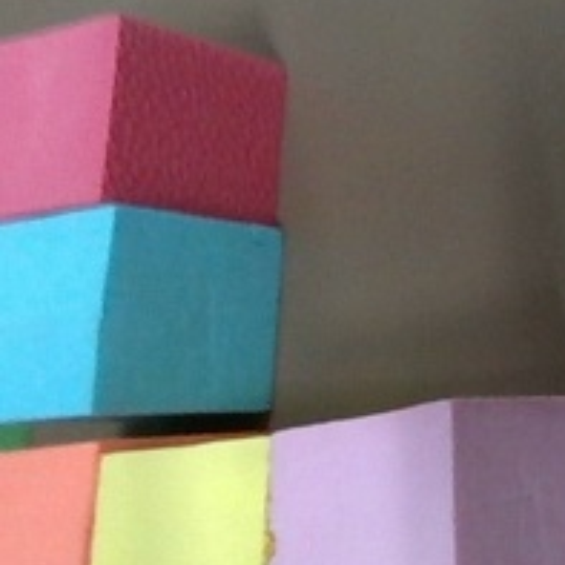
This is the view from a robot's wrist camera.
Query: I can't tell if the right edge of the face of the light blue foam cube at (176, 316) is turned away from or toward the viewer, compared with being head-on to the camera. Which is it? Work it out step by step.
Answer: Normal (right, down, forward): x=0.66, y=-0.09, z=-0.75
Result: away from the viewer
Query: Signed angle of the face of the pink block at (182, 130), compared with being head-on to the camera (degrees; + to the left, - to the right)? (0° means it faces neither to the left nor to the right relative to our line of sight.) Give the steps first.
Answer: Normal (right, down, forward): x=0.67, y=-0.10, z=-0.74
Result: -39
